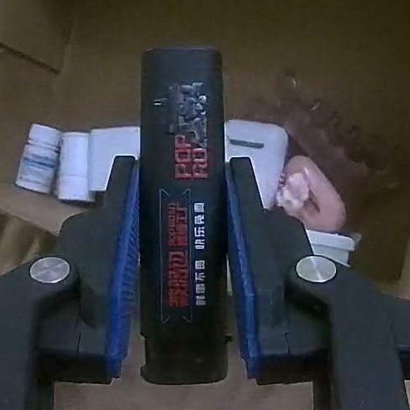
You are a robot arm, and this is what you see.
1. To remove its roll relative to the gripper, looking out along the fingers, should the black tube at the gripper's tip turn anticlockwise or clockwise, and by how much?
turn it 1 deg clockwise
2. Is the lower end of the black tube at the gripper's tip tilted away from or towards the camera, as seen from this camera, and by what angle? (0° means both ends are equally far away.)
2 deg away
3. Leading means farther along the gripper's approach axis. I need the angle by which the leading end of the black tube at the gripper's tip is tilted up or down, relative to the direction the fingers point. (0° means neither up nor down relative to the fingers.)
57 deg up
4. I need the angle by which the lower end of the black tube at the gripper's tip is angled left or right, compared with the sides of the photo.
0 deg
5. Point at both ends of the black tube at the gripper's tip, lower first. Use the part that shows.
(184, 383) and (182, 48)
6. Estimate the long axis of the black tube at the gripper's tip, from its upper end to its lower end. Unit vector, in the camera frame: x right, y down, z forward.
x=0.01, y=1.00, z=0.00
